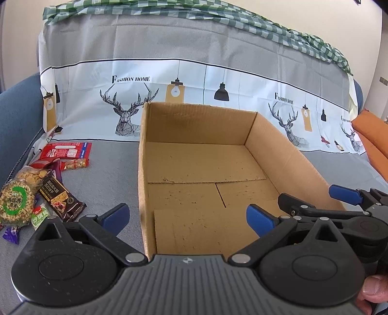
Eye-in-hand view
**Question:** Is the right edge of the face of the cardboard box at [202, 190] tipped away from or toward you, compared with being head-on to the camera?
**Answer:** away

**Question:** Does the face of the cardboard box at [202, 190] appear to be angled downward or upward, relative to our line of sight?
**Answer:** up

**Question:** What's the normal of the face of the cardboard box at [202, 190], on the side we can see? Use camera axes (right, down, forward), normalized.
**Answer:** (0.17, -0.78, -0.60)

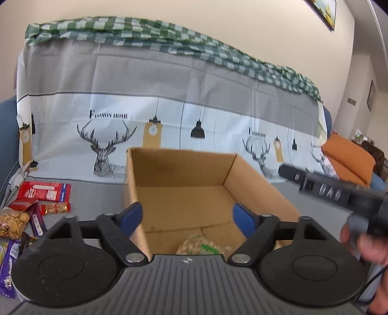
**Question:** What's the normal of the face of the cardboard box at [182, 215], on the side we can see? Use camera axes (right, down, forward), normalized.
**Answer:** (0.26, -0.85, -0.45)

